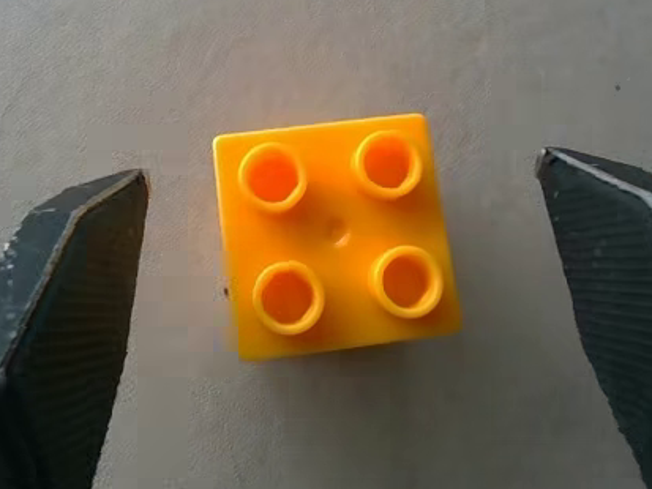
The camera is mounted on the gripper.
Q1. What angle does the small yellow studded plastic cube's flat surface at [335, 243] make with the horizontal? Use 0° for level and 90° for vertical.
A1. 2 deg.

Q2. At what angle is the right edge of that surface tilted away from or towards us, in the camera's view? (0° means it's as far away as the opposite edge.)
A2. Away by 7 deg.

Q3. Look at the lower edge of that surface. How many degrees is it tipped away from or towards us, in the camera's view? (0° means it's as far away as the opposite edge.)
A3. Towards by 6 deg.

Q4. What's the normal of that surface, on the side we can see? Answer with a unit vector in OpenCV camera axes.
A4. (0.11, -0.11, -0.99)

